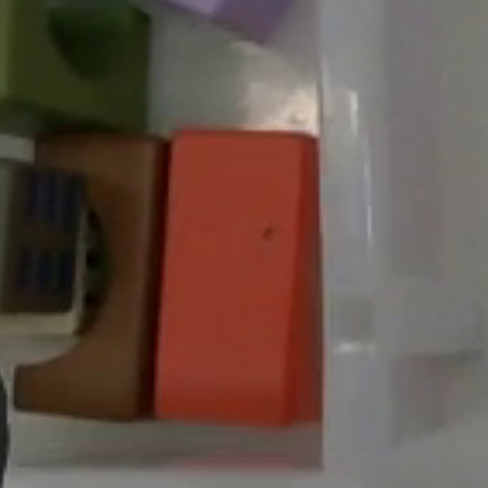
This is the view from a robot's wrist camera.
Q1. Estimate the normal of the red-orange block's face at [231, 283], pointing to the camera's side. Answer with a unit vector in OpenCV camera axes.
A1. [-0.49, -0.15, -0.86]

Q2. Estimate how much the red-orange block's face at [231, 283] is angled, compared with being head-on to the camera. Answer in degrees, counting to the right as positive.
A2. -30

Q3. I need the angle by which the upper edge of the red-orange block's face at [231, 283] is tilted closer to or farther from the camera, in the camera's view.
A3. 8 deg farther from the camera

